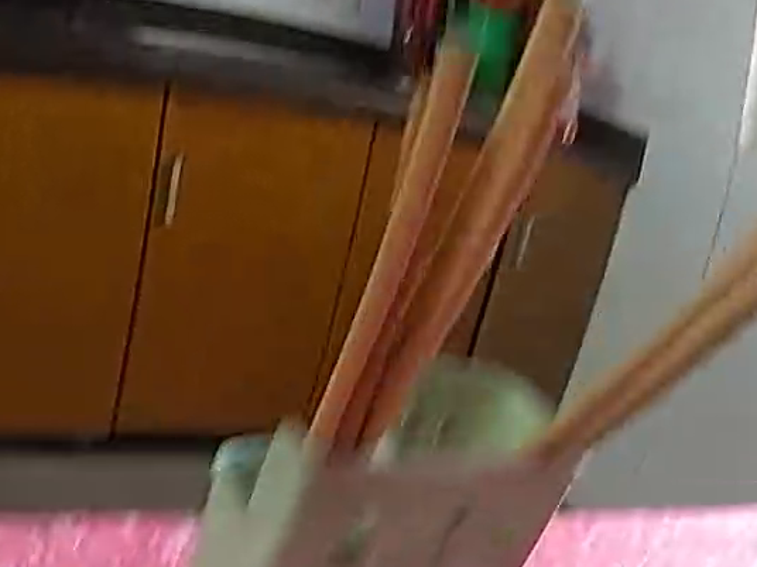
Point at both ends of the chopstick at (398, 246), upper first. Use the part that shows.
(456, 41) and (323, 447)
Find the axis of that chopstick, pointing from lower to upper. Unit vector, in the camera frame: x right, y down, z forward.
x=0.25, y=-0.65, z=-0.72
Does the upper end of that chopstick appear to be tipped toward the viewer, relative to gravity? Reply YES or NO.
YES
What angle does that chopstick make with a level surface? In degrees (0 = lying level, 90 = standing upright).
60 degrees
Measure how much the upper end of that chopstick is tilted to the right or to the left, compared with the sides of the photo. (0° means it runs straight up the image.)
to the right by 18 degrees
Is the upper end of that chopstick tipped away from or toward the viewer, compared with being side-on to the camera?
toward the viewer
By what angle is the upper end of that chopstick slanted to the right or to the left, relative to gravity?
to the right by 2 degrees
